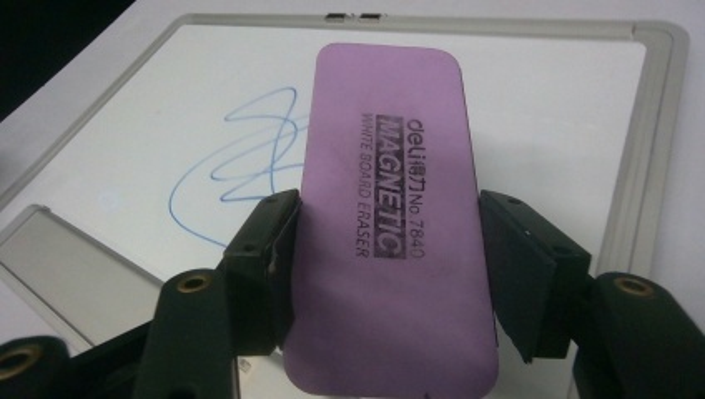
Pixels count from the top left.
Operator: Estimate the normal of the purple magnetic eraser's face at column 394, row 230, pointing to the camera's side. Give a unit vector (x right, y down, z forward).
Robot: x=0.01, y=-0.40, z=-0.91
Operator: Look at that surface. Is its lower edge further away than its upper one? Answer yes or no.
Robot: No
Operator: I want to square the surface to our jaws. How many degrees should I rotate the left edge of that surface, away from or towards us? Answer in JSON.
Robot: {"turn": "none", "degrees": 0}
